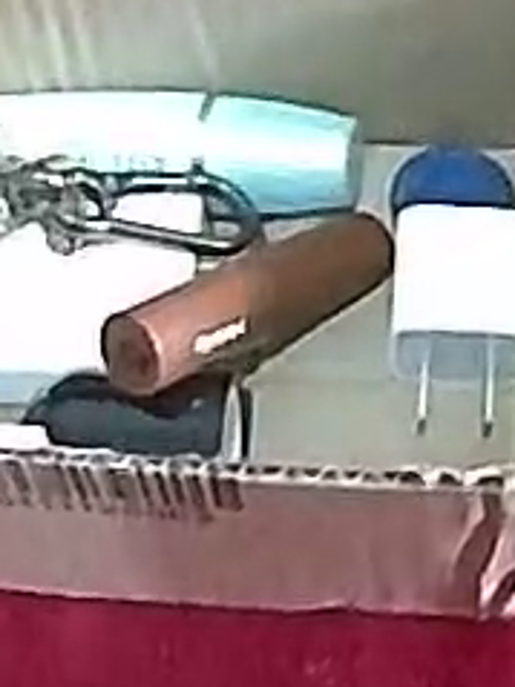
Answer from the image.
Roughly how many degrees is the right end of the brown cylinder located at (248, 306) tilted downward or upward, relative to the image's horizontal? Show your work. Ends: right (390, 236); left (104, 374)
Result: Up by 26°
